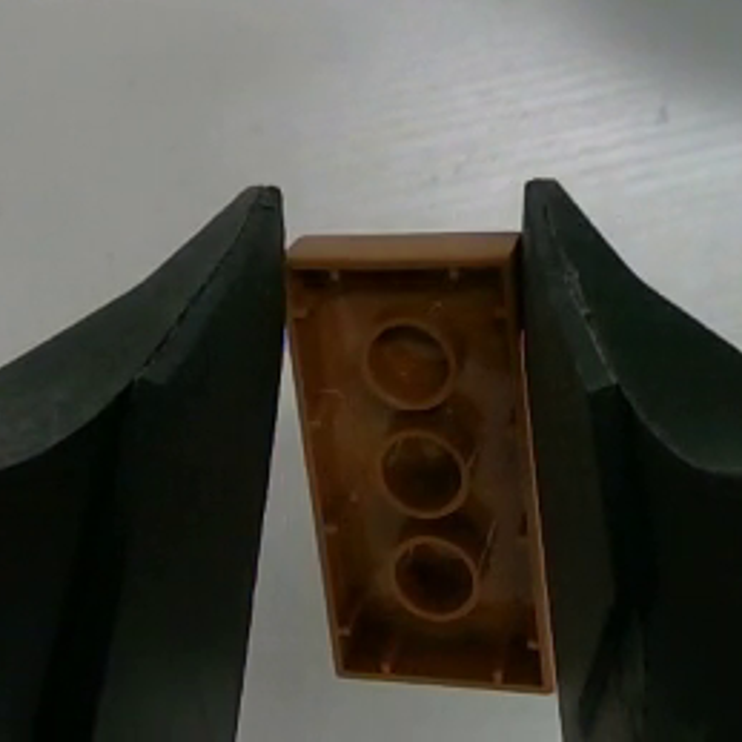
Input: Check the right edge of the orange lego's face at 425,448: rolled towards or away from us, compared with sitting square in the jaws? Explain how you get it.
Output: Normal (right, down, forward): x=-0.26, y=0.52, z=-0.81
Line between the fingertips: x=1.00, y=0.00, z=-0.07
Result: towards us
